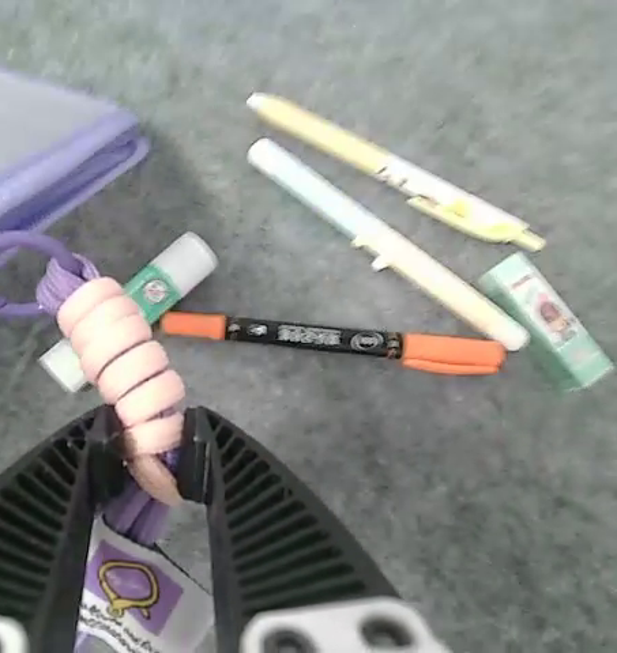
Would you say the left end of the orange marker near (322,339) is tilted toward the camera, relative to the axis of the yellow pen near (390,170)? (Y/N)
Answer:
Y
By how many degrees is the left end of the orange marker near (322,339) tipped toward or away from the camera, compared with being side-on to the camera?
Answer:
11 degrees toward the camera
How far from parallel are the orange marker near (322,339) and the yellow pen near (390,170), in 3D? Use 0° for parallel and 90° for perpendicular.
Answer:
28 degrees
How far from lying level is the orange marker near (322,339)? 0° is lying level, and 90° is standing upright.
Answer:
1 degree
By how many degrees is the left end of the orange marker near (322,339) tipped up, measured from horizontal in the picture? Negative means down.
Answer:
7
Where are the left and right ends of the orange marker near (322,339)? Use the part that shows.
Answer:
(161,319) and (504,361)
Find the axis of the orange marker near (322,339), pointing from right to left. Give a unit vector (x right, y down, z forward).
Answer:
[-0.98, -0.12, -0.15]
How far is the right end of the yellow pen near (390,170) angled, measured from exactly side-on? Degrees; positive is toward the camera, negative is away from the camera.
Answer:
5
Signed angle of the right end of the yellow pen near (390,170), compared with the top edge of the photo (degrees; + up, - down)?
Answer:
-29
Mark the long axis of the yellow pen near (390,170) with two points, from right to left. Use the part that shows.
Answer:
(539,252) and (251,93)
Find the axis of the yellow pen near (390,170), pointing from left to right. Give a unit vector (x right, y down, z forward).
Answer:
[0.84, 0.54, -0.06]
